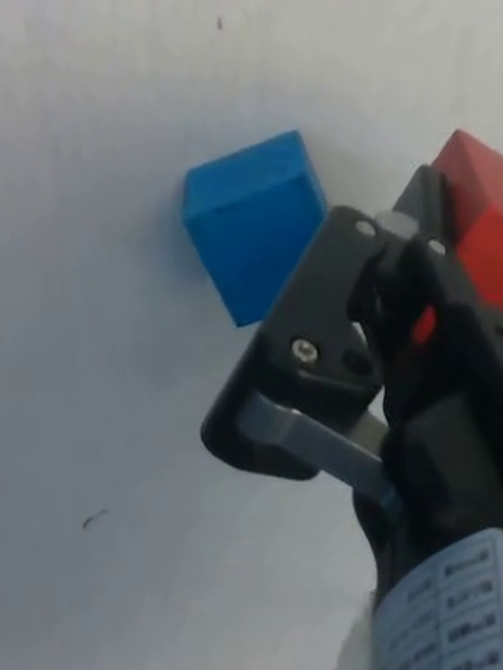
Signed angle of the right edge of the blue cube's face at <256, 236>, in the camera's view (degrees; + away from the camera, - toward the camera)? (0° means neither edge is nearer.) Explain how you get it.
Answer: Normal (right, down, forward): [0.01, 0.51, -0.86]
Result: 1
